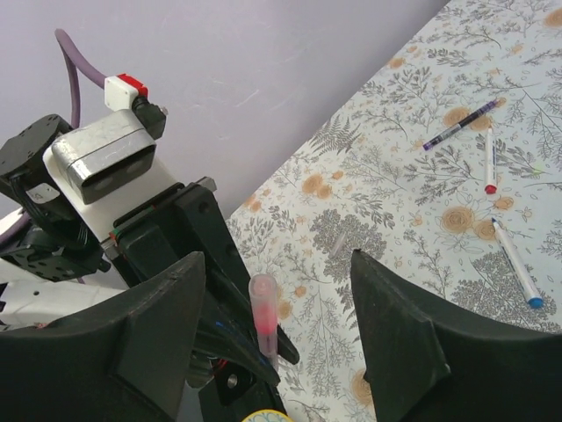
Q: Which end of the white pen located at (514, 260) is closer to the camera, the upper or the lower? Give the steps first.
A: Ends: upper (493, 218); lower (538, 307)
Axis, lower to upper (right, down, forward): x=-0.01, y=-0.76, z=0.64
Result: the lower end
